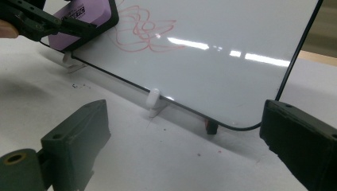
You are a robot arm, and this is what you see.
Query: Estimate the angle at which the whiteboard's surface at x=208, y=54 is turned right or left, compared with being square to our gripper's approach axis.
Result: 26° left
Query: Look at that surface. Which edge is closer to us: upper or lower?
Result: lower
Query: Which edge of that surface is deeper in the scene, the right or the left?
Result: left
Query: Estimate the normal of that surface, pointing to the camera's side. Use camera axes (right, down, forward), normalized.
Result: [-0.41, -0.08, -0.91]
